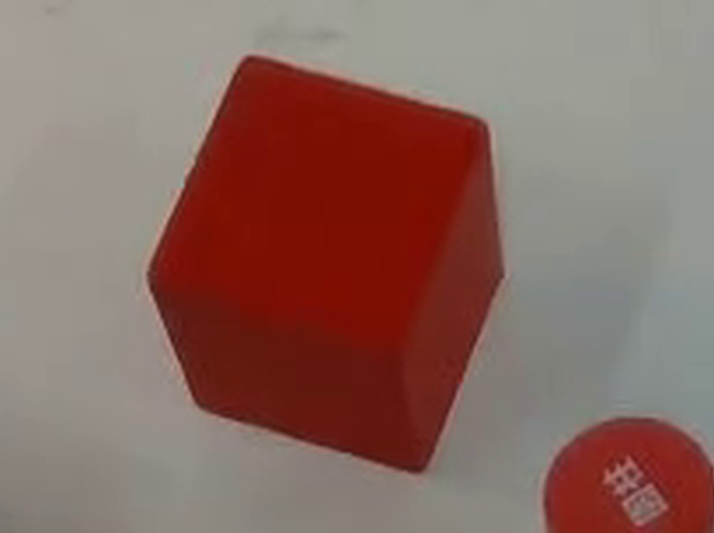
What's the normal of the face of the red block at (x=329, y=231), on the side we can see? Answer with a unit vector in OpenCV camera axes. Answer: [-0.12, -0.53, -0.84]
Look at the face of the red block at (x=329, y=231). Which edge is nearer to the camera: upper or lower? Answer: Lower.
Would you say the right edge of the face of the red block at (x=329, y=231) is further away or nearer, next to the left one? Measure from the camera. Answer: Nearer.
